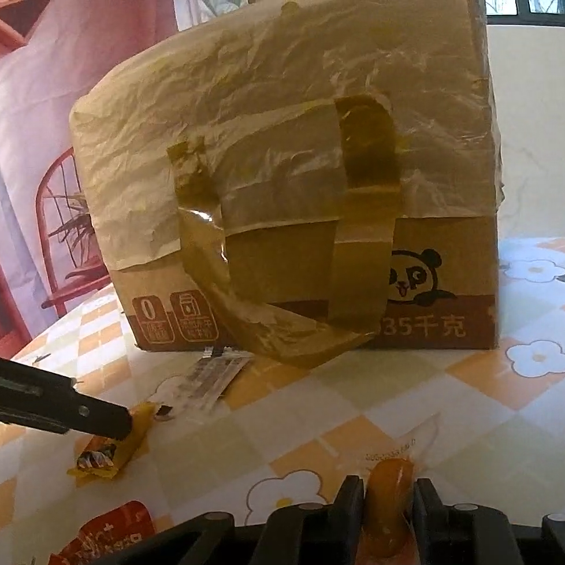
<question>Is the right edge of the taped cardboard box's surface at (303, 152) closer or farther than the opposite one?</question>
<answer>closer</answer>
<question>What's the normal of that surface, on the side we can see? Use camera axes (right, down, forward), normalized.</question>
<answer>x=-0.40, y=0.39, z=-0.83</answer>
